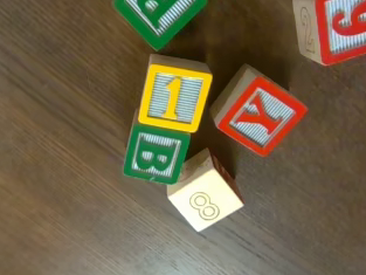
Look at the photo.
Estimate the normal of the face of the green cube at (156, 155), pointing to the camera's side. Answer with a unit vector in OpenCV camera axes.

(0.05, 0.33, -0.94)

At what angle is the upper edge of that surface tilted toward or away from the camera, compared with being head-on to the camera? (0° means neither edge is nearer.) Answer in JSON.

{"direction": "toward", "degrees": 22}

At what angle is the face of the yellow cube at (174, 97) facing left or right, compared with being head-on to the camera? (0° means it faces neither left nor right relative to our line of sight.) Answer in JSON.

{"direction": "right", "degrees": 3}

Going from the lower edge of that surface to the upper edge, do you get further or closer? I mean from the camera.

Closer.

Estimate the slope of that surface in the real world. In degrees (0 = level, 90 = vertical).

1 deg.

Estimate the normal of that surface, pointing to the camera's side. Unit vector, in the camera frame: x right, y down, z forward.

(0.06, 0.34, -0.94)

